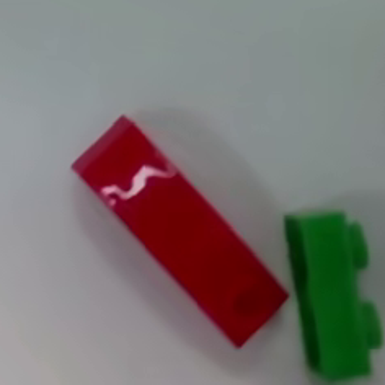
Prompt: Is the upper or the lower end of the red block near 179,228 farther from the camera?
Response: lower

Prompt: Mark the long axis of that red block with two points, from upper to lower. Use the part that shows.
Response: 96,141 and 265,320

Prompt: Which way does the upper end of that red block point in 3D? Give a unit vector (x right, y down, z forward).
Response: [-0.68, -0.71, -0.16]

